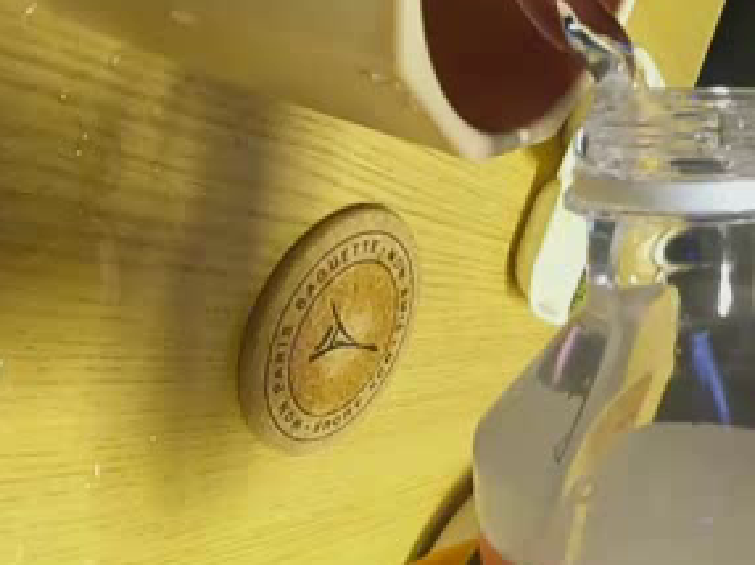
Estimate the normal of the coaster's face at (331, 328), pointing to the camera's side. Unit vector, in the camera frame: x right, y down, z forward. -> (0.81, 0.22, -0.55)
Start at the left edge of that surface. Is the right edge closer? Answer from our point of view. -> no
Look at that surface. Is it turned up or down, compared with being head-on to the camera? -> down
